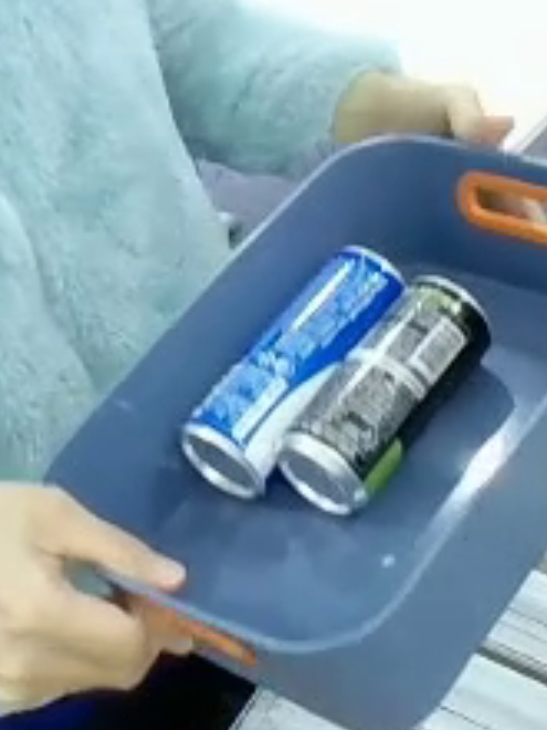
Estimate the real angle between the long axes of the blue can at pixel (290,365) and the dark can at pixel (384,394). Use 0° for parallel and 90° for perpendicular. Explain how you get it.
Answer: Ends: upper (380,255); lower (203,477)
Axis, lower to upper (right, down, forward): [0.58, -0.74, 0.35]
Other ends: upper (467,294); lower (302,495)
Other axis, lower to upper: [0.60, -0.70, 0.38]
Result: 3 deg
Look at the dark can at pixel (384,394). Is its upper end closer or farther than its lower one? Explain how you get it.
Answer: Ends: upper (467,294); lower (302,495)
Axis, lower to upper (right, down, forward): [0.60, -0.70, 0.38]
Result: Farther
